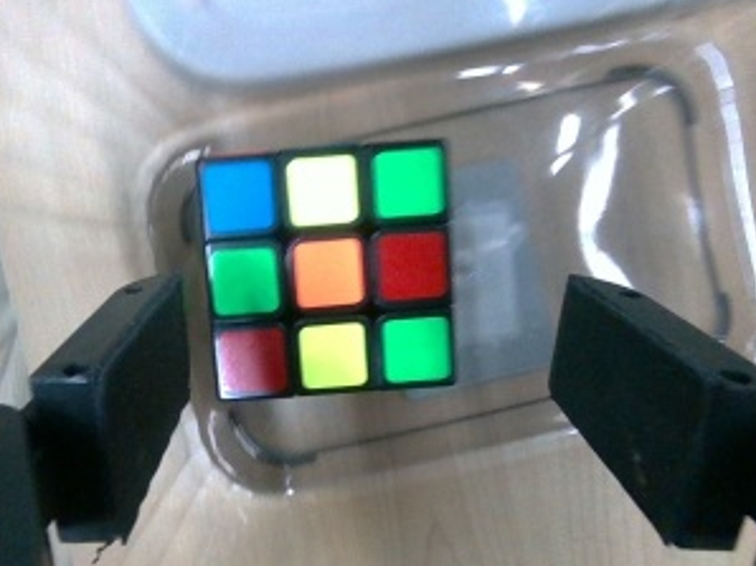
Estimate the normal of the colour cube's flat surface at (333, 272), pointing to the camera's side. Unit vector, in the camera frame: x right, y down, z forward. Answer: x=0.09, y=0.10, z=-0.99
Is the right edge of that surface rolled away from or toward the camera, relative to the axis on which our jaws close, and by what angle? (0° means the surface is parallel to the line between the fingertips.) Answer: 1 degree toward the camera
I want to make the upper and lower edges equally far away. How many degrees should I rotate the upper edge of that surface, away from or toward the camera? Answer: turn it 4 degrees away from the camera
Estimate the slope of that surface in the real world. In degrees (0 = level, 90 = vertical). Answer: 2 degrees
